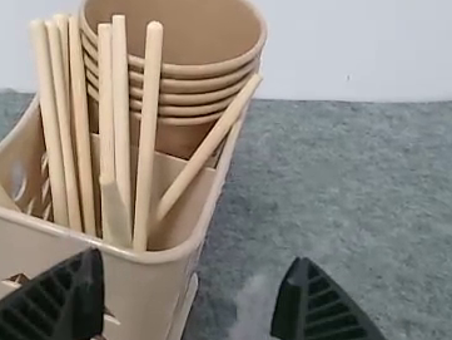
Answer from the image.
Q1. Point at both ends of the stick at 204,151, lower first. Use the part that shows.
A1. 150,225 and 259,75

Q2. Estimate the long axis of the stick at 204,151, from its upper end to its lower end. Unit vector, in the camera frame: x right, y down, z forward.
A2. (-0.58, 0.78, 0.25)

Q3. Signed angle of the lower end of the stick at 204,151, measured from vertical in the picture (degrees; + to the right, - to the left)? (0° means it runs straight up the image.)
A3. -36

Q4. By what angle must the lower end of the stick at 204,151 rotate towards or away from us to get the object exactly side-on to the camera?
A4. Turn it 14 degrees towards us

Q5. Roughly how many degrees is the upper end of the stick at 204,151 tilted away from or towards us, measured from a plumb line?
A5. 21 degrees away

